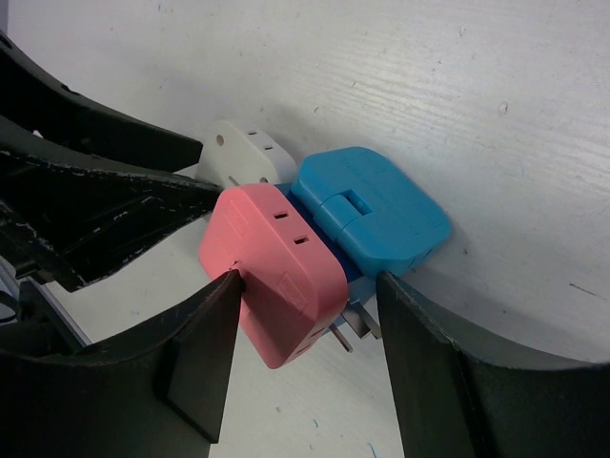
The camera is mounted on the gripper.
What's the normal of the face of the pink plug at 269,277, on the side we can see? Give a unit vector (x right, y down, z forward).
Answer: (-0.67, 0.17, -0.72)
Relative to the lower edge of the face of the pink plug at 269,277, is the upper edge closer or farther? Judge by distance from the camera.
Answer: Closer
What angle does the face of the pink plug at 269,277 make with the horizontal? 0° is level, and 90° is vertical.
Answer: 8 degrees
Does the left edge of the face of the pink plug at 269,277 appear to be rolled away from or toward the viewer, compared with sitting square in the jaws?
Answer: Away from the viewer
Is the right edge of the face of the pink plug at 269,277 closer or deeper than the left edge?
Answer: Closer
